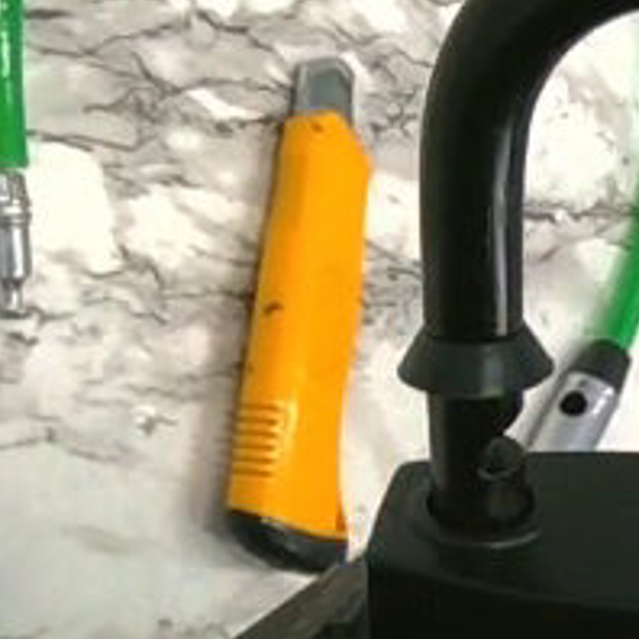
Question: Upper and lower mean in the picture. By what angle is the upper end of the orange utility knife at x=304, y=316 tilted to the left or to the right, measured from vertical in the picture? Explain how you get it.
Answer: Ends: upper x=334, y=59; lower x=275, y=568
Result: Right by 7°.

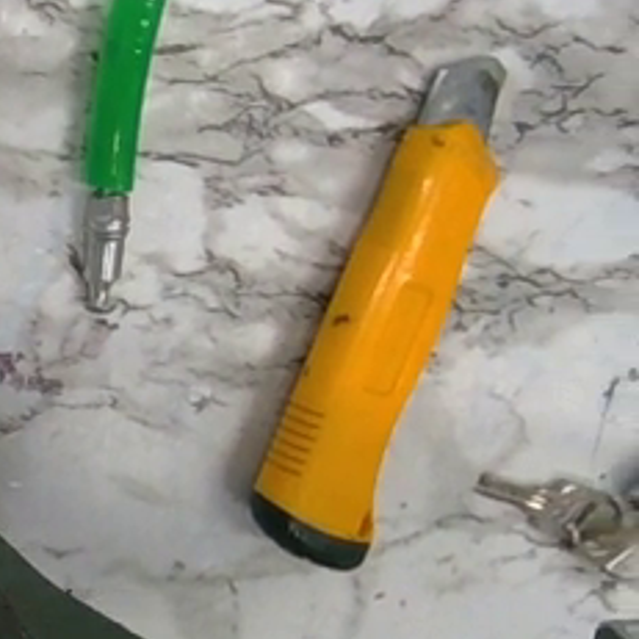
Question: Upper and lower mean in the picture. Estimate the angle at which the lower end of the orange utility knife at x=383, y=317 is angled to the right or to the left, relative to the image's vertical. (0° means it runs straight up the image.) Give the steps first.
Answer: Ends: lower x=288, y=552; upper x=487, y=58
Result: Left by 22°.

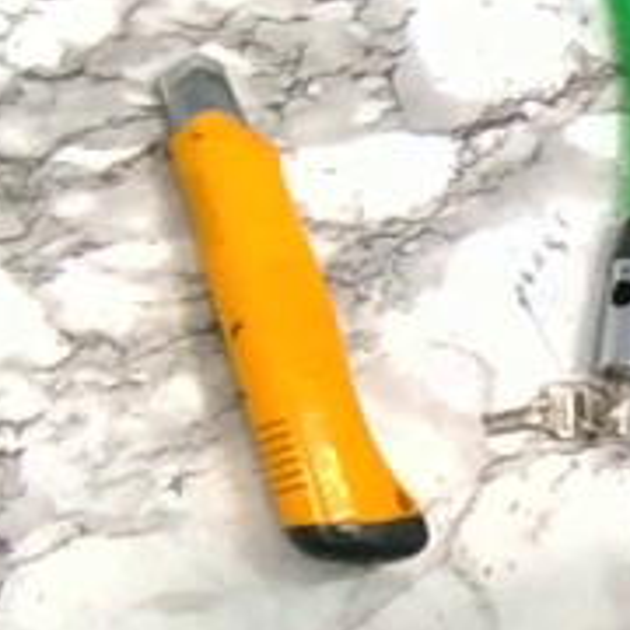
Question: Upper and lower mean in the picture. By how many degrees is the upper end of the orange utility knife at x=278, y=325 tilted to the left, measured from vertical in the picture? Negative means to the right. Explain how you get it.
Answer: Ends: upper x=191, y=58; lower x=358, y=571
Result: 18

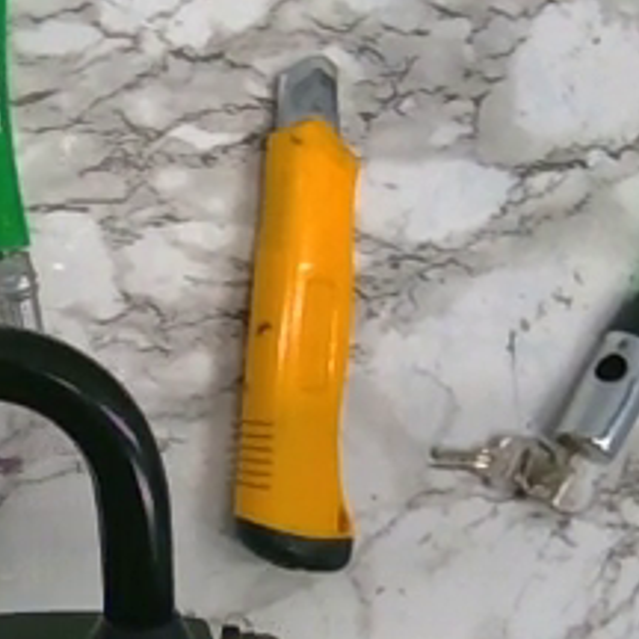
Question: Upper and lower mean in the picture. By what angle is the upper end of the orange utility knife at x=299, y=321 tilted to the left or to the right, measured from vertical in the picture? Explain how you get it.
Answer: Ends: upper x=316, y=60; lower x=283, y=566
Result: Right by 4°.

